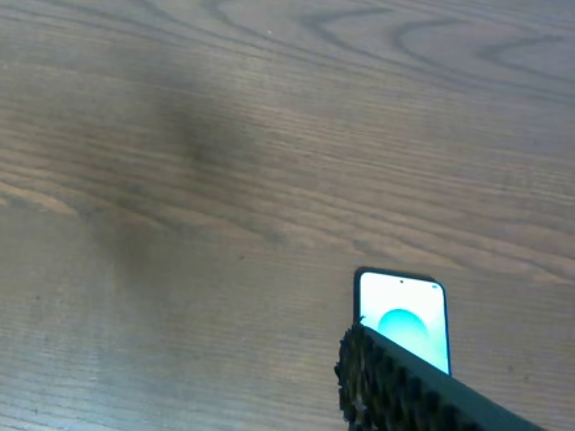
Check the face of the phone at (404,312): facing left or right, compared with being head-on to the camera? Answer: Right
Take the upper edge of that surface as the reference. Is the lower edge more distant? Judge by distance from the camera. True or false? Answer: False
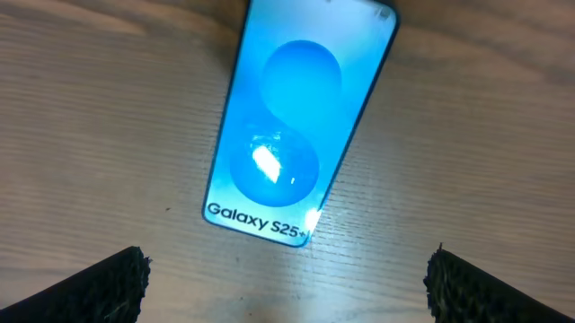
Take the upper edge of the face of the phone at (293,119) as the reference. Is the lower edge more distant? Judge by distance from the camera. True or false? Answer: True
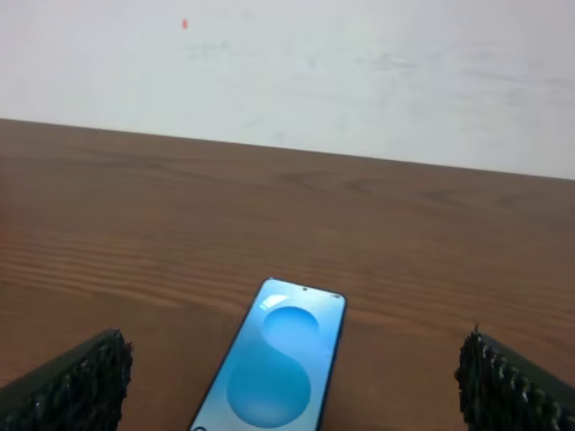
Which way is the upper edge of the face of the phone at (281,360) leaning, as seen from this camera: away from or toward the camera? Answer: Away from the camera
